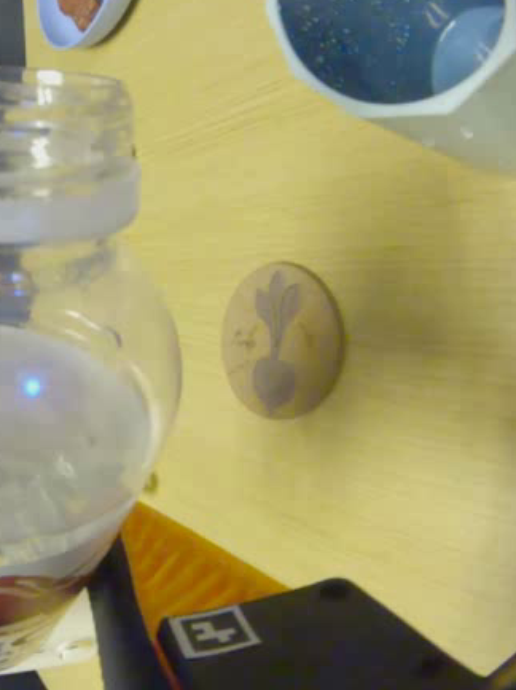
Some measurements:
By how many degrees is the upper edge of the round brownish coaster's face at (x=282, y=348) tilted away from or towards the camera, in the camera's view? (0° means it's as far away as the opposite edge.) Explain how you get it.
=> Normal (right, down, forward): (-0.68, 0.05, -0.74)
Result: Towards by 4 degrees
